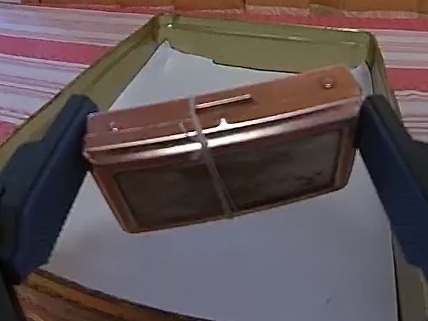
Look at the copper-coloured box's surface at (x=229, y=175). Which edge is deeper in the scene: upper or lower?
The lower edge.
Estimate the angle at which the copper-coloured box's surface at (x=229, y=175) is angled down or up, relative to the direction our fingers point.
10° down.
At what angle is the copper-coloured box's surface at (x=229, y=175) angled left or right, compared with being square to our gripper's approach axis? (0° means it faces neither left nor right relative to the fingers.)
10° right.
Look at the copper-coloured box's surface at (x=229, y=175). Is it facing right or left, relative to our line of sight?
Right.
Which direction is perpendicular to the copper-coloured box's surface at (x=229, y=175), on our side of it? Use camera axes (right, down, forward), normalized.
(0.16, 0.73, -0.66)
